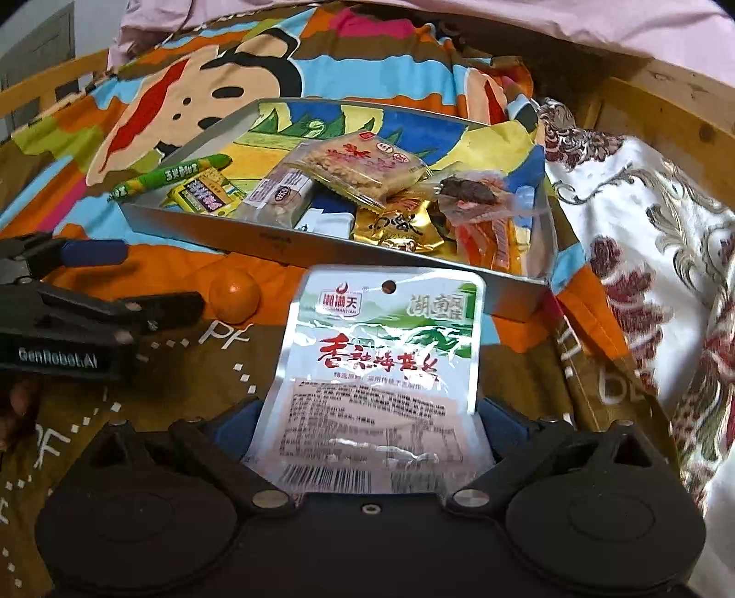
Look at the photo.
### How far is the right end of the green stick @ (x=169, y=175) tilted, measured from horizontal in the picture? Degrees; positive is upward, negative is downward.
18

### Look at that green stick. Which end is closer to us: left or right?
left

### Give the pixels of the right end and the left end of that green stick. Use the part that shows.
(x=231, y=157) and (x=109, y=197)

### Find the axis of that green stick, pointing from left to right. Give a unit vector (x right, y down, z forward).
[0.50, -0.45, 0.74]

